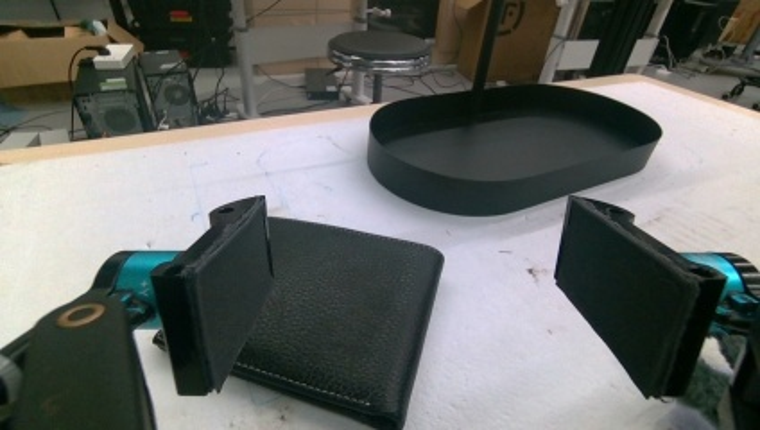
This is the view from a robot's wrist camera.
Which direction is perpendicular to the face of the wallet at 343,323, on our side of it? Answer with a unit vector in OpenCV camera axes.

(0.03, -0.80, -0.59)

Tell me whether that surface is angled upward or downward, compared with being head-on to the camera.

up

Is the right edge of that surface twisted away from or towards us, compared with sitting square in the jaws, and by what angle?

2° away

